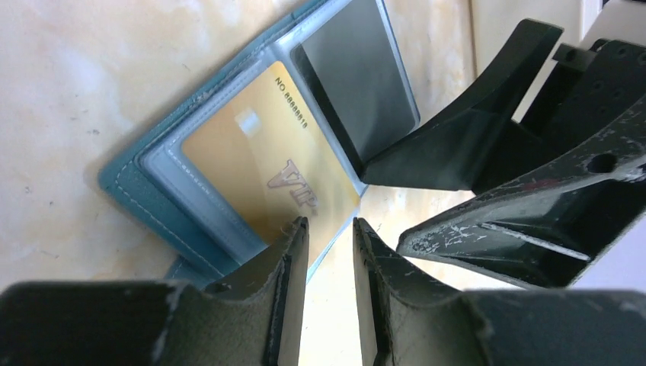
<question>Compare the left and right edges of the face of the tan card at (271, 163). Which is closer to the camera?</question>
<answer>Left.</answer>
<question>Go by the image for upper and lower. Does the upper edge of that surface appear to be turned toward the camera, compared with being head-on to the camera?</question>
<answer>Yes.</answer>
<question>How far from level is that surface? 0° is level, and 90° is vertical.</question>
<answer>4°.</answer>
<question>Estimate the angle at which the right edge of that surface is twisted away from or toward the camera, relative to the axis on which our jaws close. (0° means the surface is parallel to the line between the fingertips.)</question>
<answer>45° away.</answer>
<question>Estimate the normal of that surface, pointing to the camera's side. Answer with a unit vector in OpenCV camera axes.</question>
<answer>x=0.69, y=0.16, z=-0.70</answer>
